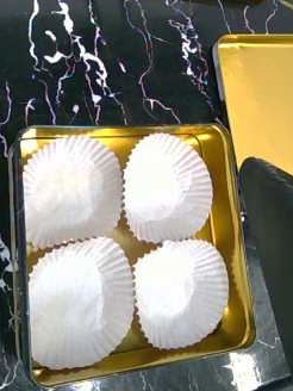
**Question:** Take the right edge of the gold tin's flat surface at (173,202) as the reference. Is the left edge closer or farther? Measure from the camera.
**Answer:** Closer

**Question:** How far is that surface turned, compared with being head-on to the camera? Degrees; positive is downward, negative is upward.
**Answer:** -4

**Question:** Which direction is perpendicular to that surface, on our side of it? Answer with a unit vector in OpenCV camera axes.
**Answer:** x=0.35, y=-0.08, z=-0.93

